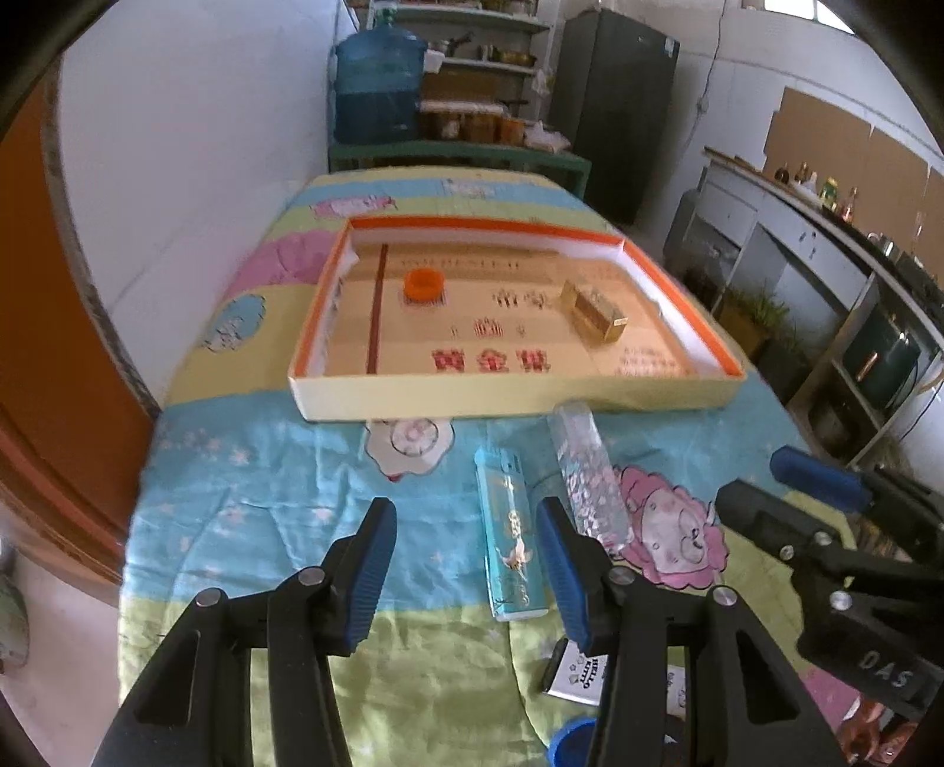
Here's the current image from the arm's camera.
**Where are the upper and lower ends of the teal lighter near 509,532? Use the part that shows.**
496,444 and 520,619

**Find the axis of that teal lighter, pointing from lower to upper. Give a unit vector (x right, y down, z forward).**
[-0.08, -0.69, 0.72]

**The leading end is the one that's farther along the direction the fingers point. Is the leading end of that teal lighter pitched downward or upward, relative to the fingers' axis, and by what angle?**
Up by 33 degrees

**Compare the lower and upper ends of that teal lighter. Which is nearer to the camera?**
Lower

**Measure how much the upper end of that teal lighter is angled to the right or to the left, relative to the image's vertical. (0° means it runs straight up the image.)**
Left by 8 degrees

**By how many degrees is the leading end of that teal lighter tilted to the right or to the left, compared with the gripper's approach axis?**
Left by 5 degrees

